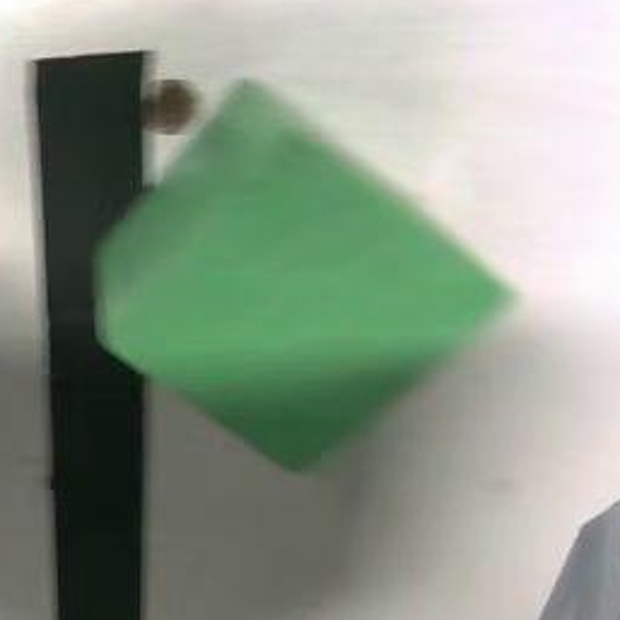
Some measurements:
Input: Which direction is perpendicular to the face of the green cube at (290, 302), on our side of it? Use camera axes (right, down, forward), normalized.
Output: (0.20, 0.39, -0.90)
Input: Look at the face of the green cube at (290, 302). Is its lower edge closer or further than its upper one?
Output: further
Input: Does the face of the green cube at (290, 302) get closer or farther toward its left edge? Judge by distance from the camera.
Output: closer
